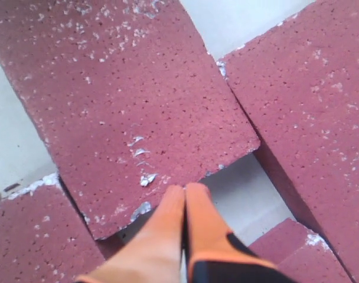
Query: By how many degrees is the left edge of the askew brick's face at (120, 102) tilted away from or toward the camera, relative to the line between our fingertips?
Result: toward by 3°
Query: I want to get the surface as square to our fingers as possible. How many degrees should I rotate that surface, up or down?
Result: turn it down by 25°
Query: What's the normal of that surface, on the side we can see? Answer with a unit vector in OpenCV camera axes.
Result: [0.03, -0.03, -1.00]
